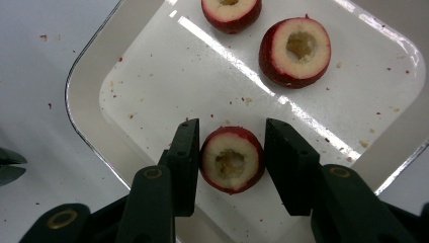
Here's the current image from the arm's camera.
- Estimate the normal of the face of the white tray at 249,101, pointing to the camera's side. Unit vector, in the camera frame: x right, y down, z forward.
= x=-0.20, y=-0.04, z=-0.98
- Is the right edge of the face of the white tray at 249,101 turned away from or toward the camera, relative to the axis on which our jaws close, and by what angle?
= Toward by 12 deg
